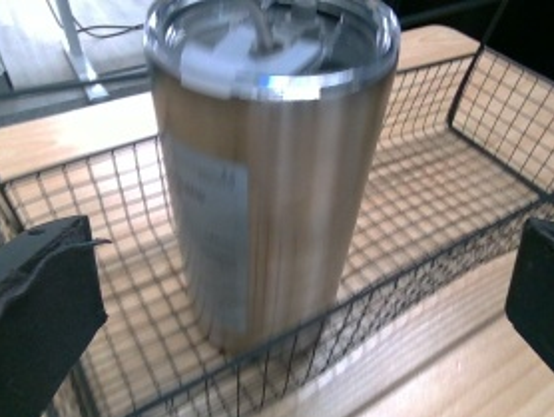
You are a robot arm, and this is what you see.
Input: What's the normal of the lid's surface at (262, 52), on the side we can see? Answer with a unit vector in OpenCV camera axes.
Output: (0.12, -0.74, -0.66)
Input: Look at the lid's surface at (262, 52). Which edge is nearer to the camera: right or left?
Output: Left
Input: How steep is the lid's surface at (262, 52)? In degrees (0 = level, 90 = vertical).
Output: 4°
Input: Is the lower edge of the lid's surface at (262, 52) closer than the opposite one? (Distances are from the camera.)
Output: Yes
